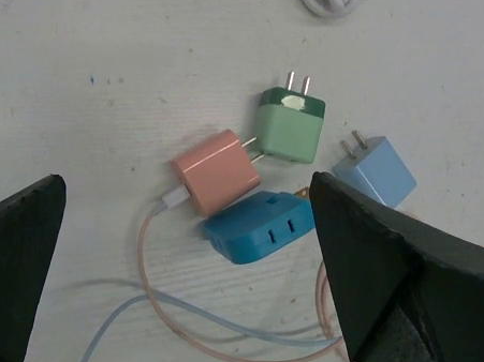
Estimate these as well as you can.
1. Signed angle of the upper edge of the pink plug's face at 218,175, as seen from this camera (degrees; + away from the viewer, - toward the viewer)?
0
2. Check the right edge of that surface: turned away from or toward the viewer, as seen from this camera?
away from the viewer
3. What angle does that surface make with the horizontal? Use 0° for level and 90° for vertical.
1°
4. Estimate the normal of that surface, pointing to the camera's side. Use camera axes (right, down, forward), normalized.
[0.35, 0.02, -0.94]
